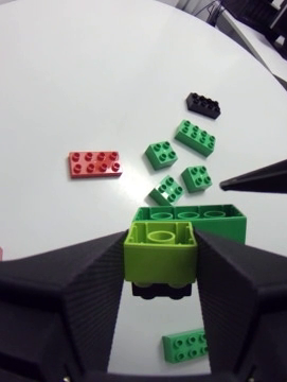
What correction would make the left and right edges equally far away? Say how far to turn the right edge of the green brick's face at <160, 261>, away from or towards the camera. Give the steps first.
Normal (right, down, forward): (-0.11, 0.25, -0.96)
Result: Turn it 3 deg away from the camera
